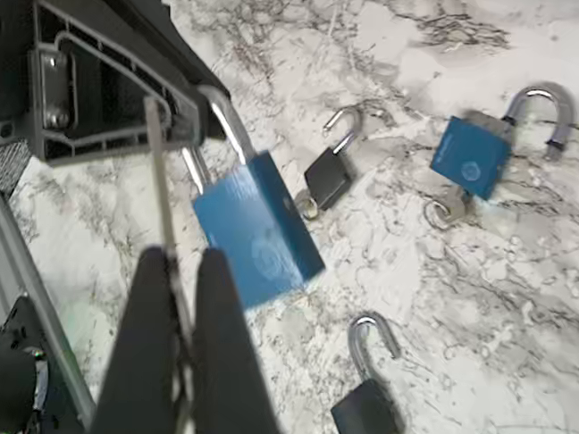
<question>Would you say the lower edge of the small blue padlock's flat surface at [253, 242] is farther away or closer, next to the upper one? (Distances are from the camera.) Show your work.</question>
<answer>Normal (right, down, forward): (-0.53, 0.30, -0.80)
Result: farther away</answer>
